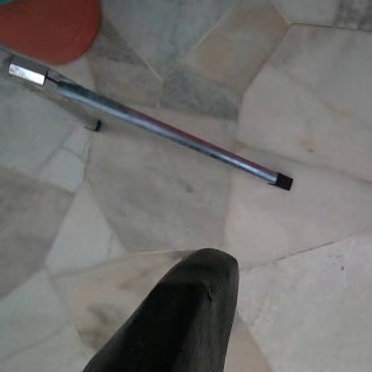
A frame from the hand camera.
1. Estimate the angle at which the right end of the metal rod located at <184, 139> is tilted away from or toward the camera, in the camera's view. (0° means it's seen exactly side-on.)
Away by 22 degrees
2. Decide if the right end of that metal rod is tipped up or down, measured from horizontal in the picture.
Down
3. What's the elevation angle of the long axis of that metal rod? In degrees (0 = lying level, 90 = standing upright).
55 degrees
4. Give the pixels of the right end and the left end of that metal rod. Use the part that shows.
<291, 184> and <51, 82>
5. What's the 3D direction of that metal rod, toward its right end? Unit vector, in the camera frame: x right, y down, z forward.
x=0.87, y=0.30, z=0.39
